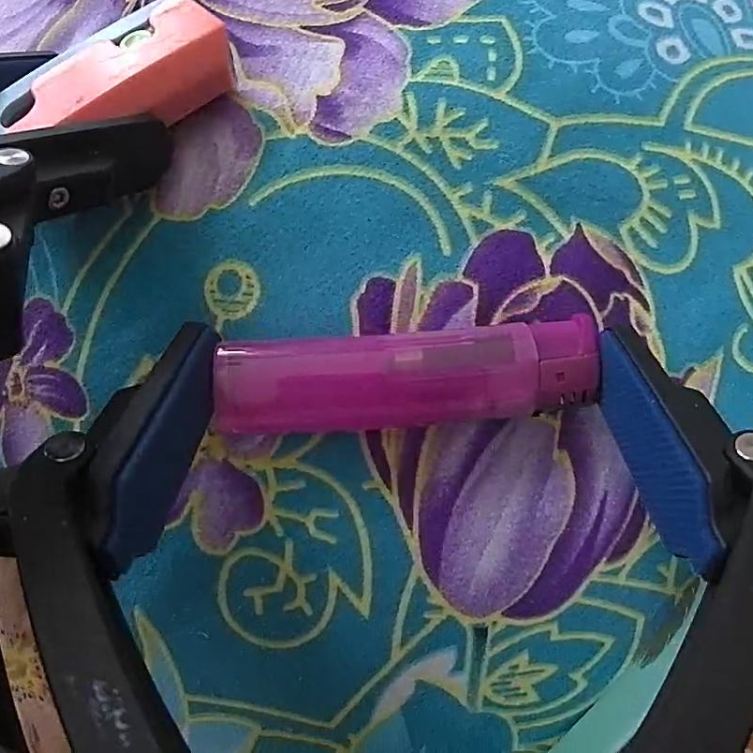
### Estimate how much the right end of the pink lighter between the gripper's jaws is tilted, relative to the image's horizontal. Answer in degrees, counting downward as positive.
-5

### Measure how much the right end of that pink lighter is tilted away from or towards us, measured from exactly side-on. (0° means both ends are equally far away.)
Away by 3°.

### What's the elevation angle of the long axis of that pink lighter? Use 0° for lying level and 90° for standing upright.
0°.

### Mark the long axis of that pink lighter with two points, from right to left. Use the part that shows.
(600,357) and (211,390)

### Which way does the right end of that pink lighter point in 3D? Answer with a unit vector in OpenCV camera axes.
x=1.00, y=-0.08, z=0.00

